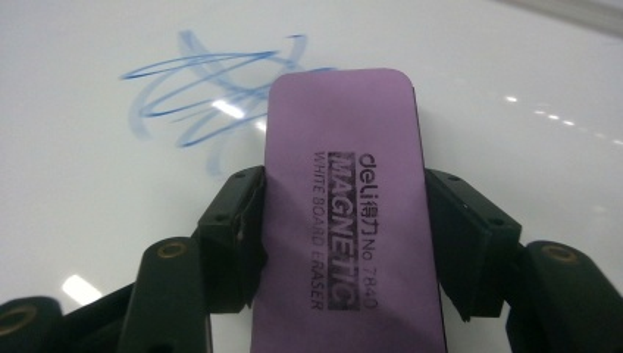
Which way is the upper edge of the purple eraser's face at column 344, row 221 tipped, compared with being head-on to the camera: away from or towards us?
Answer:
Away
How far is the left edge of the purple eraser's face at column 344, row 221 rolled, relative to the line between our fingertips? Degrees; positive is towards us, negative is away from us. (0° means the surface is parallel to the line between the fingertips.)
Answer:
-5
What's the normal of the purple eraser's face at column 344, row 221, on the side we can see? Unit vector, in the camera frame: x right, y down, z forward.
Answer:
(-0.08, -0.30, -0.95)
